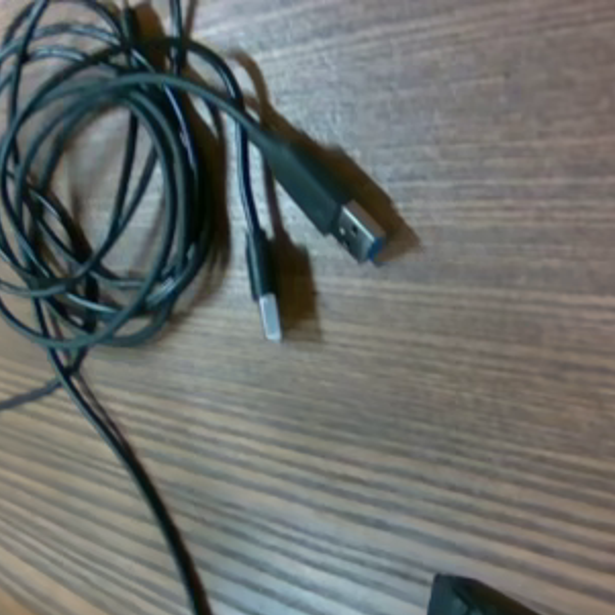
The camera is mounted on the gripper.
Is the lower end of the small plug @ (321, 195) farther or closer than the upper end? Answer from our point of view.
Closer

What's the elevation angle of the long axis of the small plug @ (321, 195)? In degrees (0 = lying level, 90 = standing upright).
4°

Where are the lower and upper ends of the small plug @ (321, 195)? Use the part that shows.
(377, 254) and (265, 136)

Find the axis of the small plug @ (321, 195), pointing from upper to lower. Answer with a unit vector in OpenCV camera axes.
(0.62, 0.74, -0.26)

